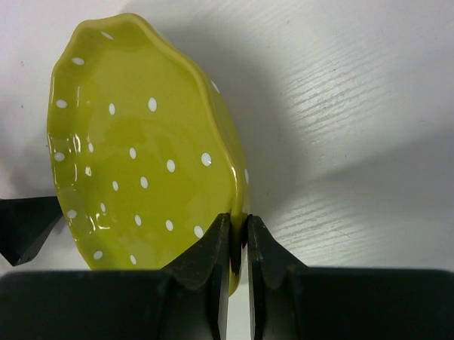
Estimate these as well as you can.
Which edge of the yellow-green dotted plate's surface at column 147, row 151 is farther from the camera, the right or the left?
left

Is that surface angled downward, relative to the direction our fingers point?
no

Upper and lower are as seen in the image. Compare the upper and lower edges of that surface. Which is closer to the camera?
upper

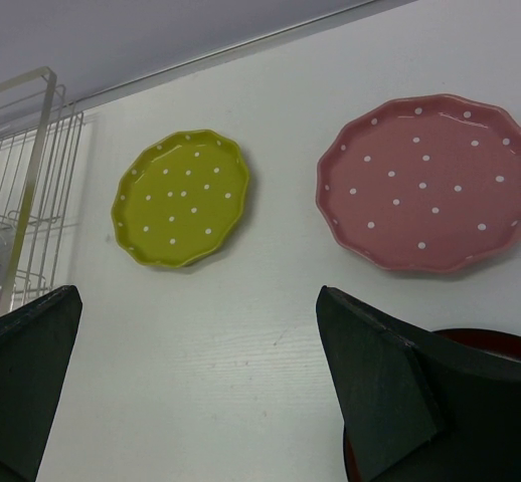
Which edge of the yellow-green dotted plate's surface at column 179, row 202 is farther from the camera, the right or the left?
left

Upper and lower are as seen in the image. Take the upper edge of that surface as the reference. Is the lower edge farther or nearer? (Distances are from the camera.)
nearer

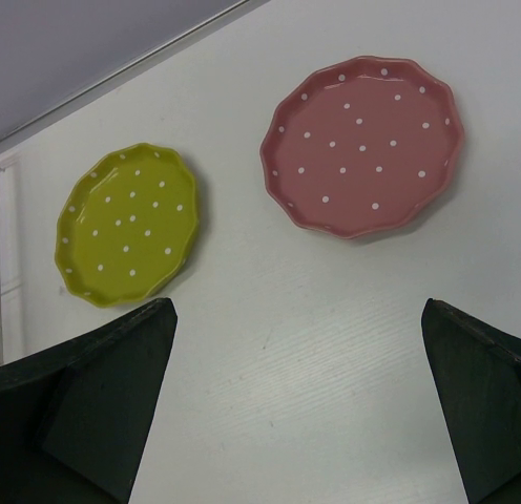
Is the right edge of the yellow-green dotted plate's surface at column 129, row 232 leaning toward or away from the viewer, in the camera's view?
toward

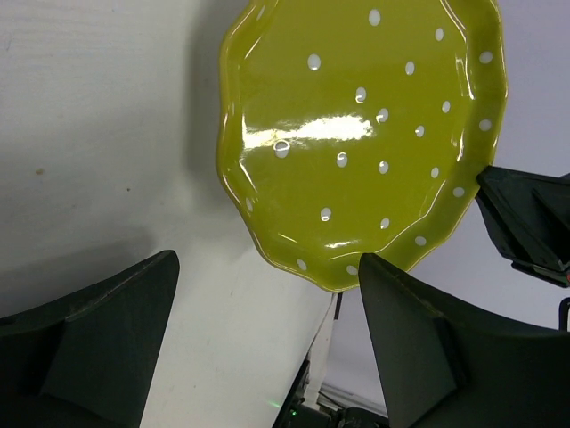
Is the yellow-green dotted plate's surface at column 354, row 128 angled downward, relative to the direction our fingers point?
no

